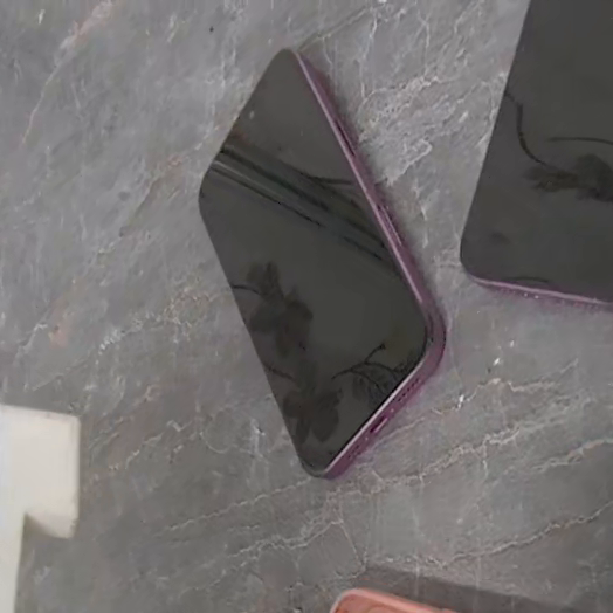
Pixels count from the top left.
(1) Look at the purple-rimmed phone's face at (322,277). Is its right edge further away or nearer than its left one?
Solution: nearer
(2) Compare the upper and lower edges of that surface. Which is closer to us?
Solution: lower
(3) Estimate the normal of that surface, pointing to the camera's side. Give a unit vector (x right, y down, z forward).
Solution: [-0.74, -0.28, -0.61]
